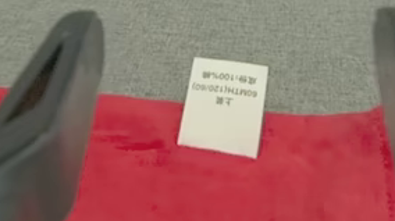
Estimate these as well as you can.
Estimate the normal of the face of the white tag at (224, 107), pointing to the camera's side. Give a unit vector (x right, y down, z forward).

[-0.03, -0.54, -0.84]

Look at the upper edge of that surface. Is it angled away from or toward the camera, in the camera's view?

away

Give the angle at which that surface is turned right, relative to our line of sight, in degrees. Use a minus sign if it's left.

0

